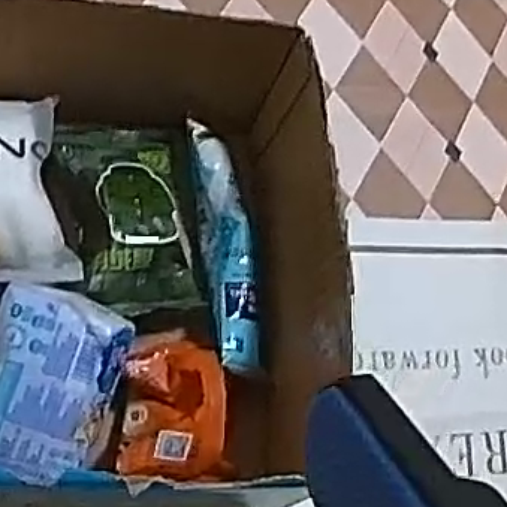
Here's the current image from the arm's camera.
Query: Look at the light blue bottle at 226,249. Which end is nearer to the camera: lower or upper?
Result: The lower end
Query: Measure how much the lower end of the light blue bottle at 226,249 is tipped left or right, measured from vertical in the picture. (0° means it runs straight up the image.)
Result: Right by 9°
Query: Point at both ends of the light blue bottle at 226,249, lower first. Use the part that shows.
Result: 245,377 and 203,121
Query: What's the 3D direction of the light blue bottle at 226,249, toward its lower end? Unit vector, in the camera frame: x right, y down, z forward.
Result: (0.17, 0.90, -0.41)
